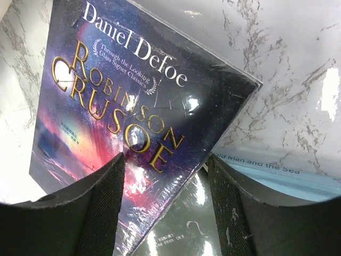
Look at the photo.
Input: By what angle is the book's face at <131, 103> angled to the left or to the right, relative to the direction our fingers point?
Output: 32° left
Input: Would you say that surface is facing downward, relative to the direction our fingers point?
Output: no
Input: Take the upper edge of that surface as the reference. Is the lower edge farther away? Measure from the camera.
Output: yes
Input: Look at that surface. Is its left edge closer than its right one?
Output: no
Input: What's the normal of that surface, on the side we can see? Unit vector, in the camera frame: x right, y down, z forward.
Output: [-0.46, 0.28, -0.84]
